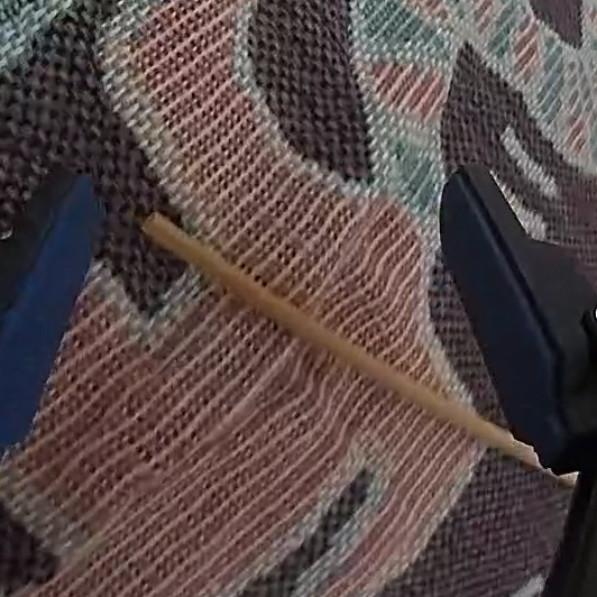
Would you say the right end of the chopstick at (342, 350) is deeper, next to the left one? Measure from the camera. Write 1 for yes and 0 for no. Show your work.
Ends: right (547, 462); left (146, 218)
Axis, left to right (right, down, forward): (0.72, 0.50, 0.49)
Result: 1
